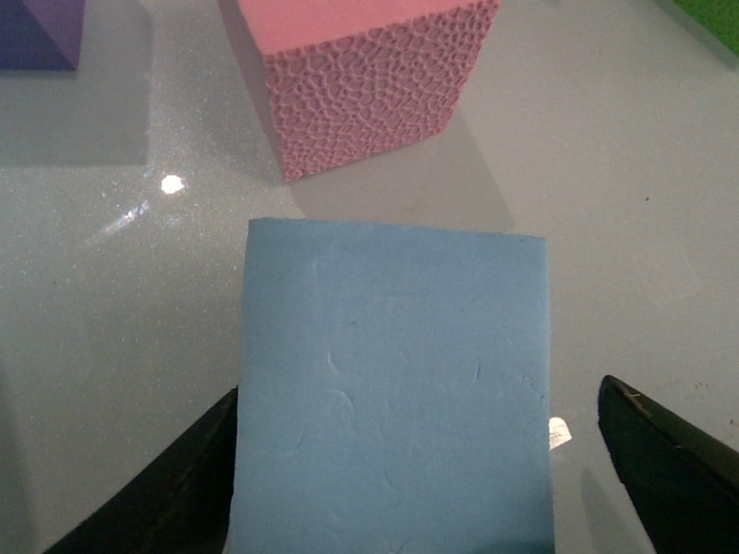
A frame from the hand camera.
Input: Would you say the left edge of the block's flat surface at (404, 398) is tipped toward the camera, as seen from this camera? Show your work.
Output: Normal (right, down, forward): [0.08, -0.27, -0.96]
Result: Yes
